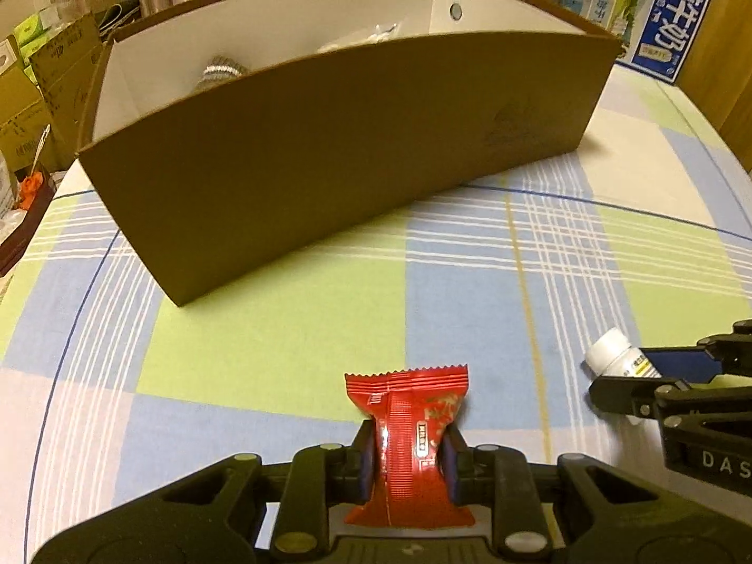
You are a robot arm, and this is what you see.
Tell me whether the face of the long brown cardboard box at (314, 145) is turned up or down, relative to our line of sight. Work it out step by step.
Normal (right, down, forward): x=0.49, y=0.73, z=-0.48
Result: Down

